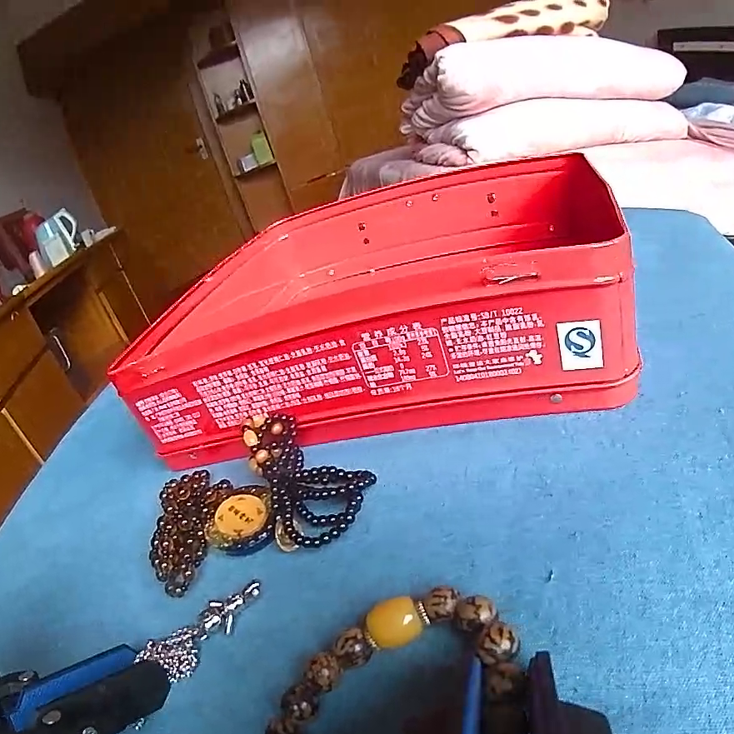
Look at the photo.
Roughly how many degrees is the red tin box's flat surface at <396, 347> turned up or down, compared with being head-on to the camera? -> down by 30°
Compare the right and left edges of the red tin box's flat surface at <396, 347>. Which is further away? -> the left edge
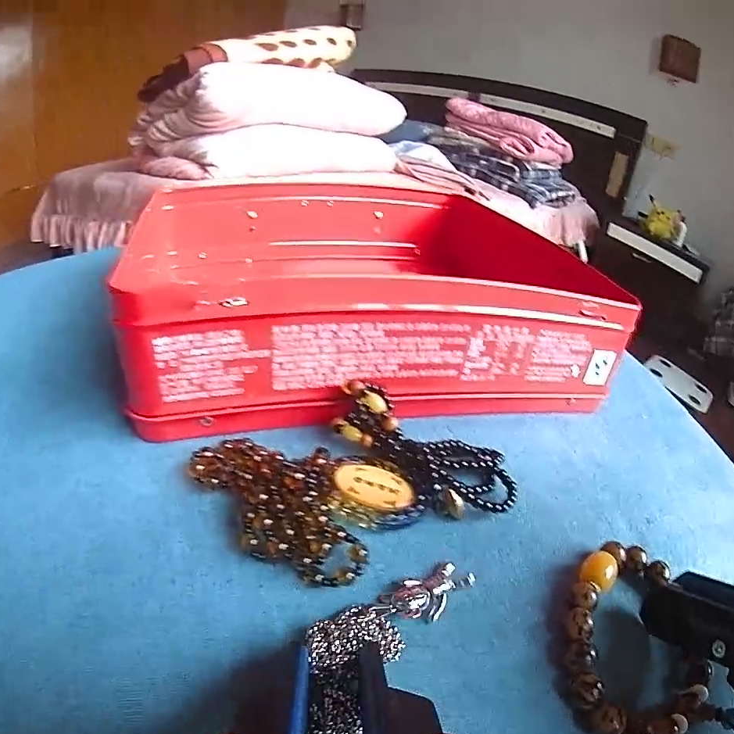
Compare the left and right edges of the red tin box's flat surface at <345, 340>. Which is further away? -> the right edge
